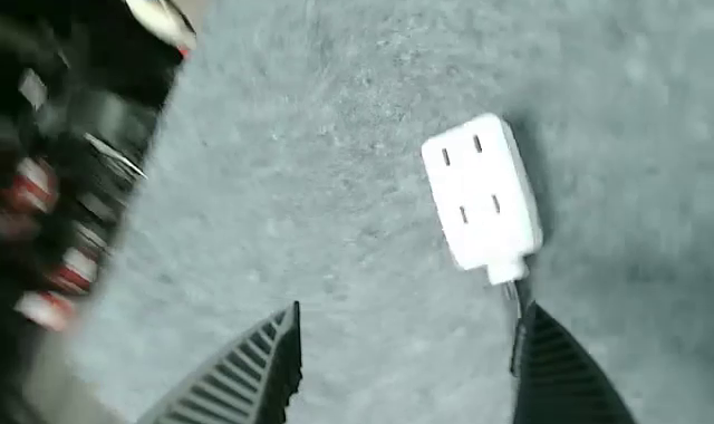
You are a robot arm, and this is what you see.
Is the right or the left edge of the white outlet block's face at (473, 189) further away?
the left edge
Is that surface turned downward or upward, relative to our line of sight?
upward
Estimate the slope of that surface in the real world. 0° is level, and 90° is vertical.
4 deg
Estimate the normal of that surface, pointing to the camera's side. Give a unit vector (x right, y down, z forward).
x=-0.50, y=-0.10, z=-0.86
